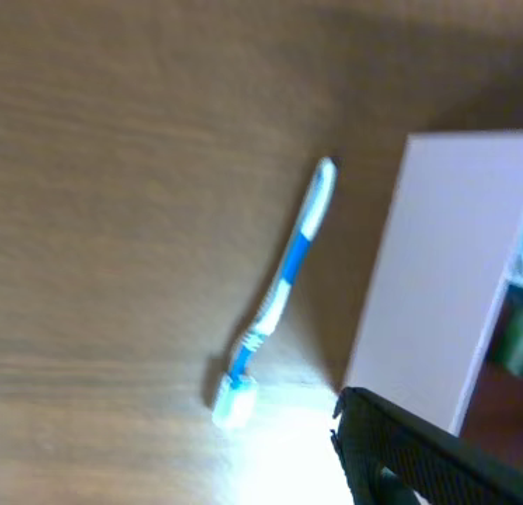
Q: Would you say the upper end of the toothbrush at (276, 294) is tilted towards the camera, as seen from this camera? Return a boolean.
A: true
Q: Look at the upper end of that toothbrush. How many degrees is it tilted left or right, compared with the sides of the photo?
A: 25° right
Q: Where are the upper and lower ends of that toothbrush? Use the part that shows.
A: (337, 160) and (216, 425)
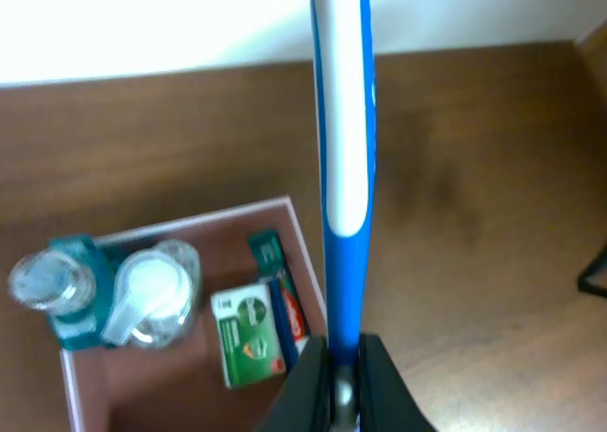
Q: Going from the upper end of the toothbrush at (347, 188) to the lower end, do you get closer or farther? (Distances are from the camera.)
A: farther
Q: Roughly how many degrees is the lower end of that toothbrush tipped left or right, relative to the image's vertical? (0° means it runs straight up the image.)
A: 1° left
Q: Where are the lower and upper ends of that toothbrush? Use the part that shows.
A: (344, 365) and (349, 0)
